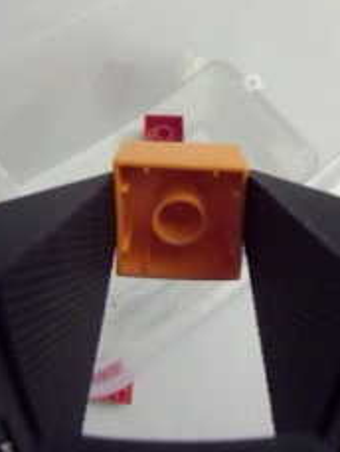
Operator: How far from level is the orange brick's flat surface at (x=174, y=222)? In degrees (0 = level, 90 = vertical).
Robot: 41 degrees
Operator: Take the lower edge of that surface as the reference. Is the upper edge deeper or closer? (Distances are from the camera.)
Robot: Closer
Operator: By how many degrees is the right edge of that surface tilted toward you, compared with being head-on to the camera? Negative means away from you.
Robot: 3
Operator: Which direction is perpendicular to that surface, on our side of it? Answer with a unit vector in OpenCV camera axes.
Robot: [-0.06, 0.44, -0.90]
